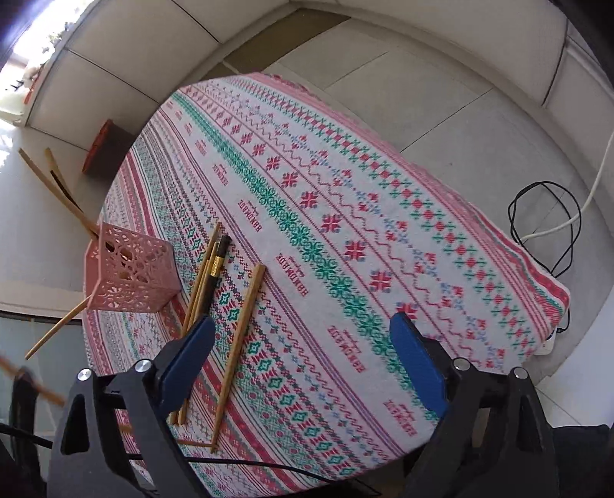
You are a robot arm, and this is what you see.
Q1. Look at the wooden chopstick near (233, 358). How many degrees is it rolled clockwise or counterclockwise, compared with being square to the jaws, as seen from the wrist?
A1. 18° clockwise

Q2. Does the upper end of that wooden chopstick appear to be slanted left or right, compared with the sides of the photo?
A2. right

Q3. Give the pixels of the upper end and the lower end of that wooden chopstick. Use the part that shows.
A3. (260, 263) and (211, 452)

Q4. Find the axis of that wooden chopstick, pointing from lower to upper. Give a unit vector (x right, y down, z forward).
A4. (0.31, -0.95, 0.04)

